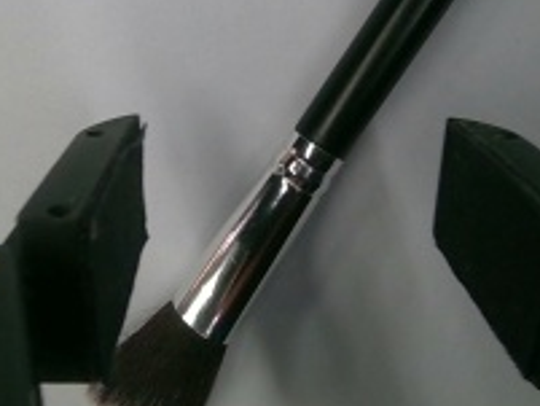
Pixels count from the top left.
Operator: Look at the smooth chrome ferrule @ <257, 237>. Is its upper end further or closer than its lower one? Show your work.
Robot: Ends: upper <320, 149>; lower <192, 327>
Axis, lower to upper (right, down, forward): (0.57, -0.80, -0.21)
Result: Closer
